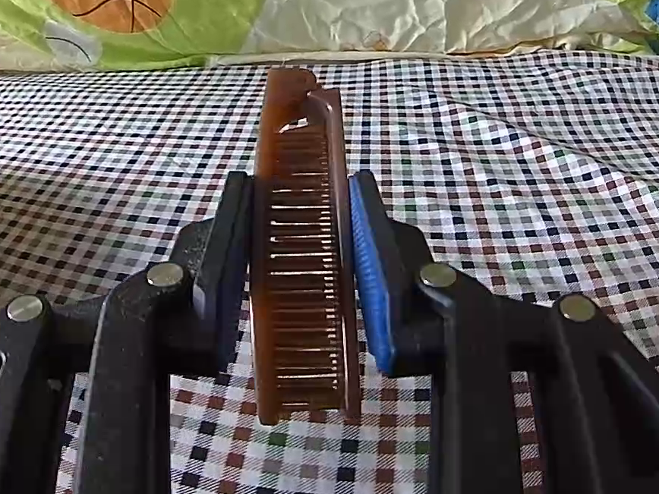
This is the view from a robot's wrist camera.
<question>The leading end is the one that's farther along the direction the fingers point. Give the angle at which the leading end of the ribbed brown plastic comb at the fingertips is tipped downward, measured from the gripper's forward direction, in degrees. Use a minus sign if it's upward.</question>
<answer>-36</answer>
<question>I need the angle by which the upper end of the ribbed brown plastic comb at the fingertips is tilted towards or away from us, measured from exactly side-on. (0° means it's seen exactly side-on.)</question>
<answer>Away by 20°</answer>
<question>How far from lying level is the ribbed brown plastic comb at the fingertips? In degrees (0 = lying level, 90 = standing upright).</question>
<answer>28°</answer>
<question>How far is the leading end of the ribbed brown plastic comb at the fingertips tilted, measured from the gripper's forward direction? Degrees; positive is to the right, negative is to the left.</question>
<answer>-1</answer>
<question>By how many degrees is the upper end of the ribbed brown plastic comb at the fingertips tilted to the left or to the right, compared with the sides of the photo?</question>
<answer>Left by 1°</answer>
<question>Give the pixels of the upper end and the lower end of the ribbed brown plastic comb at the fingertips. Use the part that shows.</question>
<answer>(297, 67) and (305, 423)</answer>
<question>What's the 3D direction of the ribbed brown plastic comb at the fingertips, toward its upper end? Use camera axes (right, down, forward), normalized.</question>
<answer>x=-0.05, y=-0.96, z=0.29</answer>
